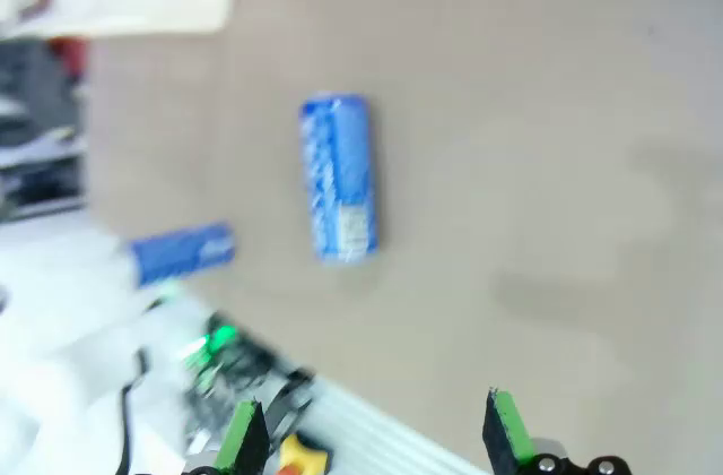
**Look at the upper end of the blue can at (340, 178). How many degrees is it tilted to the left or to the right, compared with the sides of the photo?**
To the left by 3 degrees

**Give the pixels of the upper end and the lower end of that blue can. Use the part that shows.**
(336, 94) and (346, 262)

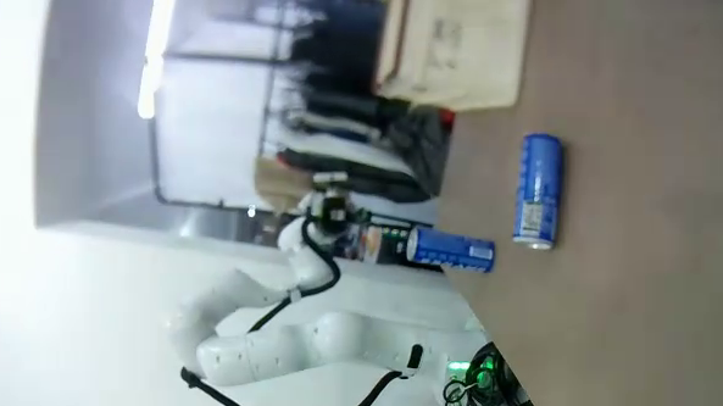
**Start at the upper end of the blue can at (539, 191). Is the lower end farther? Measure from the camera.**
No

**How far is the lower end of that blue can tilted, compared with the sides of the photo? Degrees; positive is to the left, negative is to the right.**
6

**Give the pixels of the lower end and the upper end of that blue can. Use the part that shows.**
(532, 248) and (543, 134)

